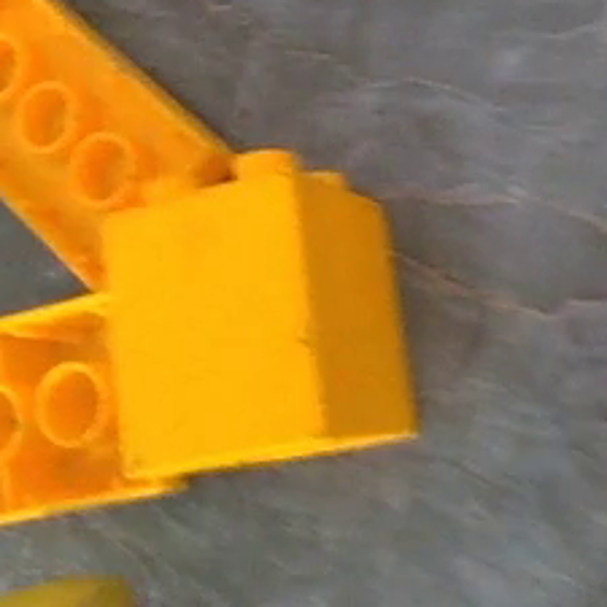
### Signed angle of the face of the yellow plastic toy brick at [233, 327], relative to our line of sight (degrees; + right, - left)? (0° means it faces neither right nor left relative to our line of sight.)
-33

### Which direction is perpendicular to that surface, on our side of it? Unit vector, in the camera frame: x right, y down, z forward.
x=-0.48, y=-0.09, z=-0.87

